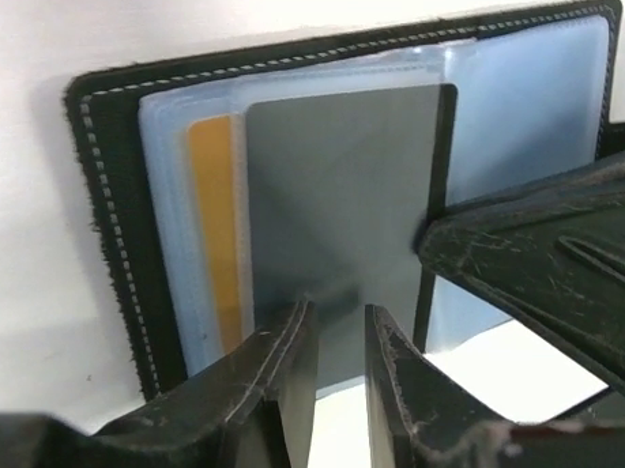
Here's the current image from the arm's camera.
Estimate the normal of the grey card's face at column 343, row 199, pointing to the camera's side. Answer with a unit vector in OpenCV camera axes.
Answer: (0.43, 0.40, -0.81)
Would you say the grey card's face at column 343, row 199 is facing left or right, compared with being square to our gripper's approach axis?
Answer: Right.
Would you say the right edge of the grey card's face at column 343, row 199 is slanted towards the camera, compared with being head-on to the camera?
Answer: No.
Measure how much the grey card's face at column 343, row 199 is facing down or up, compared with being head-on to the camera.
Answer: 23° down.
